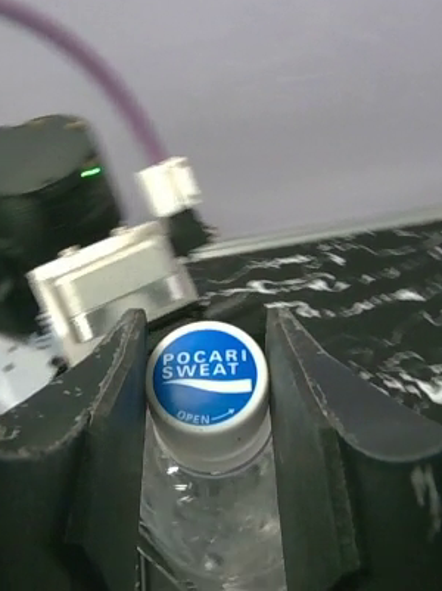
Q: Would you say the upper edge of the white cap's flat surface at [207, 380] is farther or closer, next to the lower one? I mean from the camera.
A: farther
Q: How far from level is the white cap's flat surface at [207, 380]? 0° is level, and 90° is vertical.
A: 4°
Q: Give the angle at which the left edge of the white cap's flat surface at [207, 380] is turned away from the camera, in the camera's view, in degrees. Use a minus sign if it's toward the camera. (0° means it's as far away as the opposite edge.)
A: 9
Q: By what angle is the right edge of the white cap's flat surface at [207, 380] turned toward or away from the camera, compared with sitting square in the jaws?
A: 7° toward the camera
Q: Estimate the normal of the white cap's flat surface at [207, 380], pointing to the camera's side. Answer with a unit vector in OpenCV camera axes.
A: x=-0.12, y=-0.53, z=-0.84
